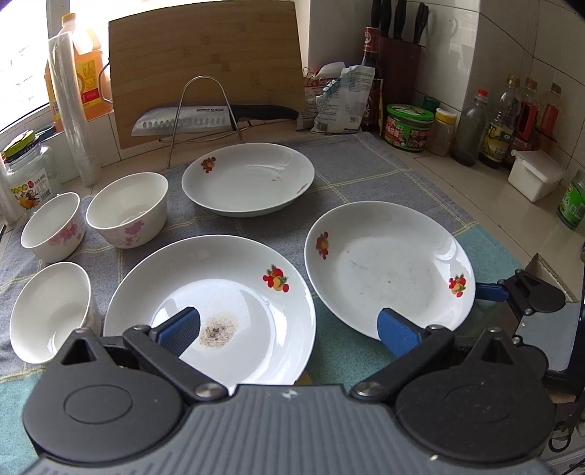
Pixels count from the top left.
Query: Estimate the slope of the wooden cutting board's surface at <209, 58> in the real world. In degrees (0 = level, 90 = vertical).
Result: 72°
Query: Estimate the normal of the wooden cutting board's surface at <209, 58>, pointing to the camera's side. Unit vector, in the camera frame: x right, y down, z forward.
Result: x=0.41, y=0.37, z=-0.83
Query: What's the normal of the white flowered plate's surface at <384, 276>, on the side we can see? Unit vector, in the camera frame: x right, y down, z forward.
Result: x=0.03, y=-0.71, z=-0.70
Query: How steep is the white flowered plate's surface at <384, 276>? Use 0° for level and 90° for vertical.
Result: 2°
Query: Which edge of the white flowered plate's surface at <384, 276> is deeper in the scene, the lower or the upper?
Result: the upper edge
